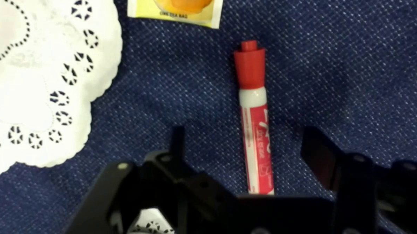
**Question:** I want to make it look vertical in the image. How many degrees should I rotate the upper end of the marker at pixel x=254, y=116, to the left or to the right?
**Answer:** Turn it right by 5 degrees

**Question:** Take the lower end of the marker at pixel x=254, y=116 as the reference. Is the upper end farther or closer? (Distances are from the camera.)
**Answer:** Closer

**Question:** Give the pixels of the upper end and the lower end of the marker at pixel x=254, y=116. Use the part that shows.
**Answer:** x=248, y=40 and x=261, y=194

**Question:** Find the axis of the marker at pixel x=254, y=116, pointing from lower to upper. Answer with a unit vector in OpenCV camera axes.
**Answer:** (-0.14, -0.93, -0.33)

